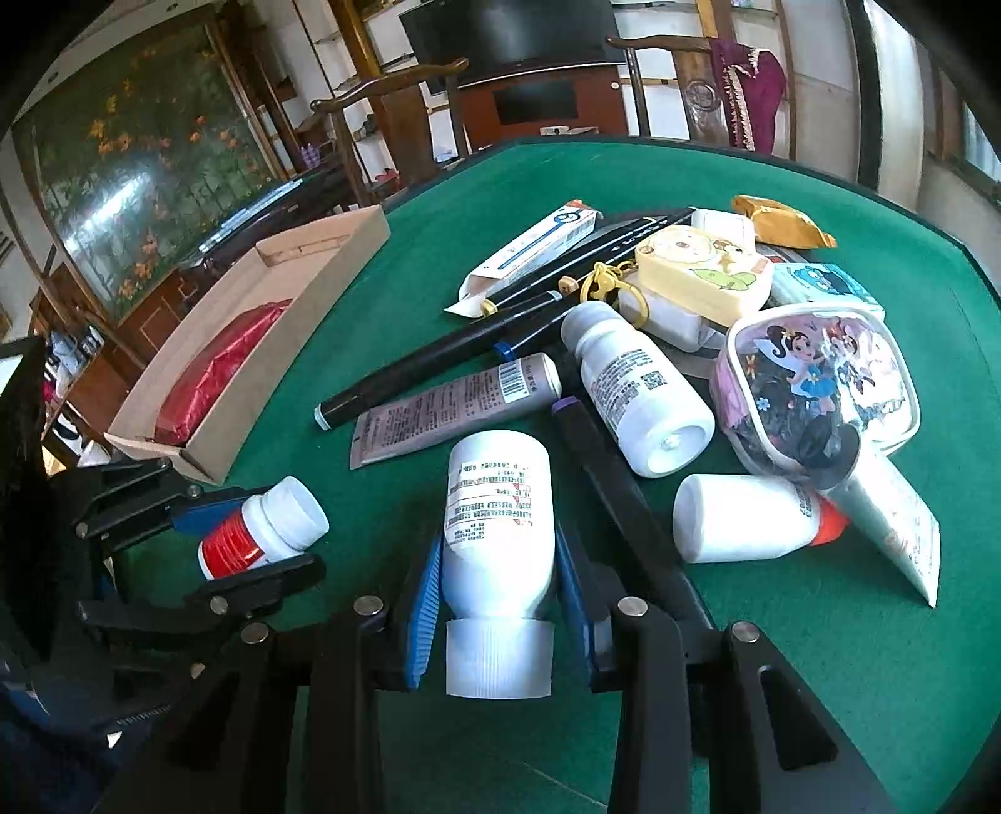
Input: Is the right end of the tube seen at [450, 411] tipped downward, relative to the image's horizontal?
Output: nope
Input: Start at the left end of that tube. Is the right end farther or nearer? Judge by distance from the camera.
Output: nearer
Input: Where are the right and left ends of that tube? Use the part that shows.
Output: [559, 375] and [342, 448]
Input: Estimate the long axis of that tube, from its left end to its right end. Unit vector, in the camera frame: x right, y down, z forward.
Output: x=0.91, y=-0.29, z=-0.28
